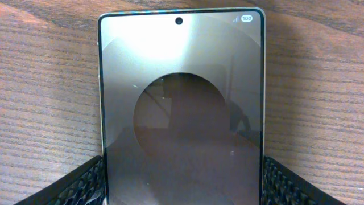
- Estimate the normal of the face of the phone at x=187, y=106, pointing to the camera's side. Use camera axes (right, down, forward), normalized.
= (-0.04, 0.12, -0.99)
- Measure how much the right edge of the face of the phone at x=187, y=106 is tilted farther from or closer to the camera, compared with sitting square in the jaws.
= 2 degrees closer to the camera.
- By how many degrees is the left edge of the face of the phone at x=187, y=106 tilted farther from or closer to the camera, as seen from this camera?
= 1 degree farther from the camera.
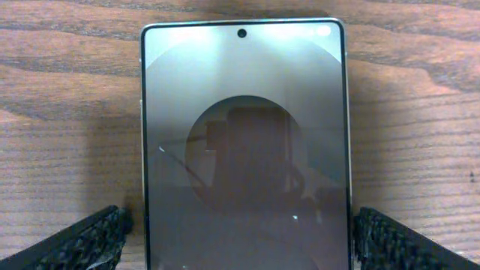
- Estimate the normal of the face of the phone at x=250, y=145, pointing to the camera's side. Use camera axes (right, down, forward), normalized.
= (0.02, 0.01, -1.00)
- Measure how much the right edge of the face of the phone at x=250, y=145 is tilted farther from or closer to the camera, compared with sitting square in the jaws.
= 1 degree farther from the camera.
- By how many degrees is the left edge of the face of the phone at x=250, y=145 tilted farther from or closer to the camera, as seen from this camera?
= 3 degrees closer to the camera.
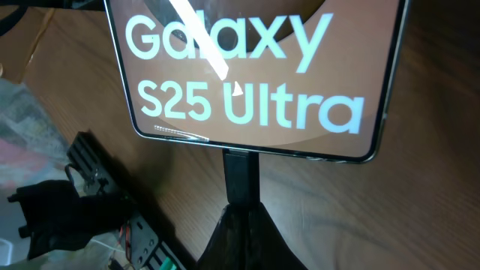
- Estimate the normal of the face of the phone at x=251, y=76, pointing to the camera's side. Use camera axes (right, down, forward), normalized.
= (-0.29, 0.37, -0.88)
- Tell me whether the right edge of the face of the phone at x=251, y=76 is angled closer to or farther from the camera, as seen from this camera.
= Closer to the camera.
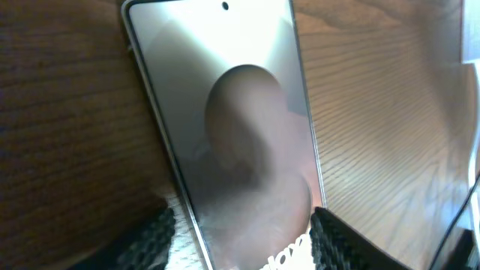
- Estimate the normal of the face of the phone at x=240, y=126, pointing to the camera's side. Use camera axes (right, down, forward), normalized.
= (0.56, 0.08, -0.82)
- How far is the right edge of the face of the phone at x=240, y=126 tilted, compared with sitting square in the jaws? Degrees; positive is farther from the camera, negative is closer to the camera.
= 35
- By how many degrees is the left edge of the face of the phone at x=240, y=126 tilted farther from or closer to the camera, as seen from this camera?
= 34 degrees closer to the camera.
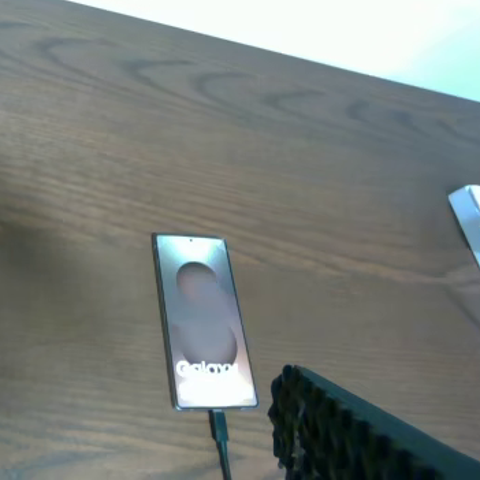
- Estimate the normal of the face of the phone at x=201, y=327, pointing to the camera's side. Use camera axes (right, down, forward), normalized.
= (0.52, -0.42, -0.75)
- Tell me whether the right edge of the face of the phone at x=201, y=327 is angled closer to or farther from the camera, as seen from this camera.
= Farther from the camera.
